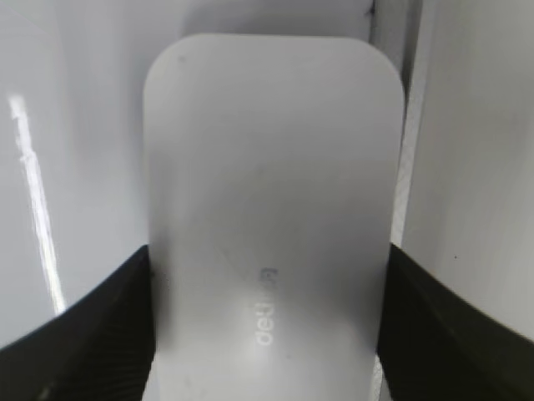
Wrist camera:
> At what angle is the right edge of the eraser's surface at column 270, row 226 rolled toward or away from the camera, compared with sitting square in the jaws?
toward by 2°
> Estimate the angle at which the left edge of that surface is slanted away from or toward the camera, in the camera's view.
away by 1°
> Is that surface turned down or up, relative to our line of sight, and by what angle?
down by 18°
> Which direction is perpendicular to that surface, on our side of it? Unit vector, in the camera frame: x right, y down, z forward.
x=-0.02, y=0.24, z=-0.97
